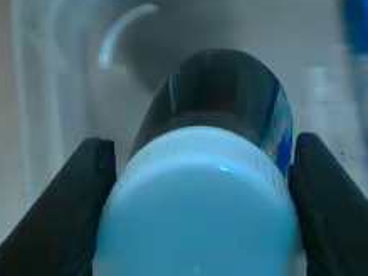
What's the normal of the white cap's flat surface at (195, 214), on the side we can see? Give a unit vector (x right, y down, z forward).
(-0.02, 0.28, -0.96)
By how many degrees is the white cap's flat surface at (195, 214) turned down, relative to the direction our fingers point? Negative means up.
-26
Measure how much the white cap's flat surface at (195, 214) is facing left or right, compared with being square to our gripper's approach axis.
1° left.
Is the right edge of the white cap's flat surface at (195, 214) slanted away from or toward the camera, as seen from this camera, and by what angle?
0°.
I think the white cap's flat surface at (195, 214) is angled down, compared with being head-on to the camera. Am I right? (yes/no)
Yes.
